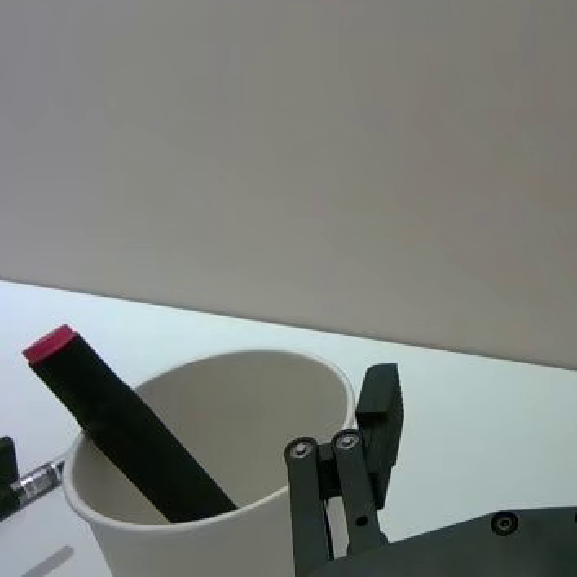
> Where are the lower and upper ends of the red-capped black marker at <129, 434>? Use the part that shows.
<215, 527> and <40, 338>
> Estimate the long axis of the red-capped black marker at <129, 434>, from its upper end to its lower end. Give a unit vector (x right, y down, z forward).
[0.58, 0.79, 0.22]
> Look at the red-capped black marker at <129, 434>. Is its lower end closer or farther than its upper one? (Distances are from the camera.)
Farther
